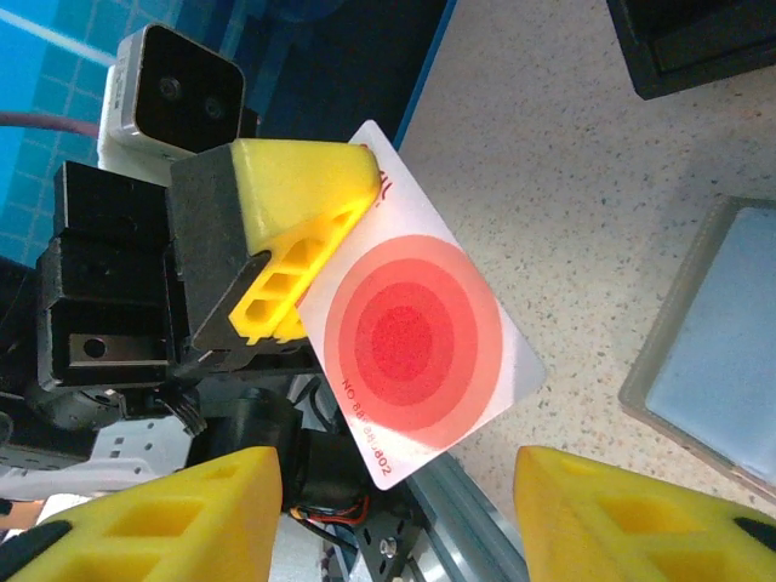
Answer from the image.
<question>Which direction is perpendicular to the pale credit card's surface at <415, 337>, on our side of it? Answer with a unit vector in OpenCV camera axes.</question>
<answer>x=-0.64, y=-0.09, z=-0.76</answer>
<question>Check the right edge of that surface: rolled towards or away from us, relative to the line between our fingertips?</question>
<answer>Towards</answer>
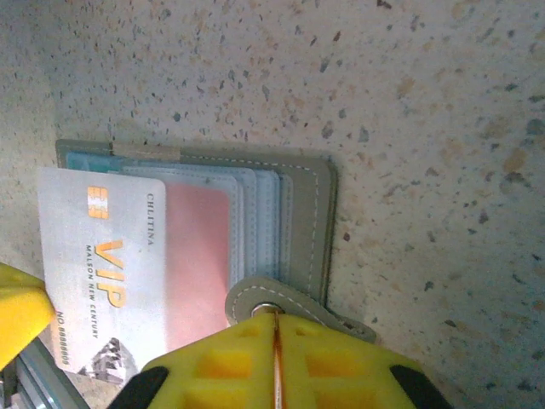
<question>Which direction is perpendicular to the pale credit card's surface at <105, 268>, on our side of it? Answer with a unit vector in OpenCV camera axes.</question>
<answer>x=-0.31, y=0.17, z=-0.94</answer>
